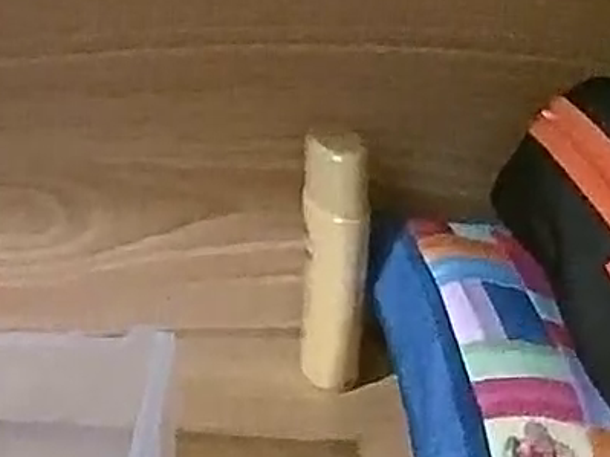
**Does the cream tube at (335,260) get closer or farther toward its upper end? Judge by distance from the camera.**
closer

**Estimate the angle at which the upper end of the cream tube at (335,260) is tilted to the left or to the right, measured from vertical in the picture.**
2 deg to the right

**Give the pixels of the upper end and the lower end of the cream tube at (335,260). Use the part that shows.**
(336,131) and (326,389)

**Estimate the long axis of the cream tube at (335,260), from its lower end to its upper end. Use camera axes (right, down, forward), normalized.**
x=0.04, y=-0.91, z=-0.42

